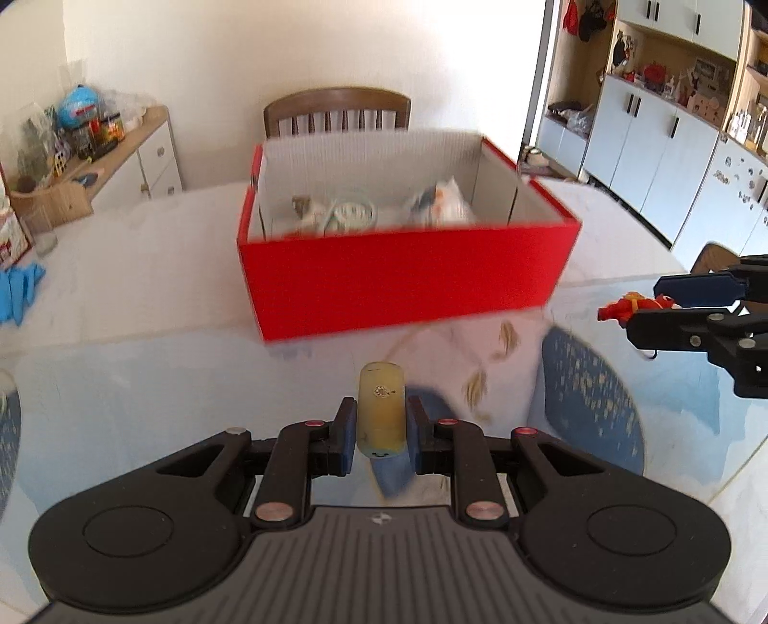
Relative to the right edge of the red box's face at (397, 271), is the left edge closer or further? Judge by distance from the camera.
Closer
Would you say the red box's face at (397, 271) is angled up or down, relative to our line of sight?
Down
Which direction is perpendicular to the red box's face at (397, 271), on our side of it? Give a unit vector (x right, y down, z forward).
(0.20, 0.76, -0.62)
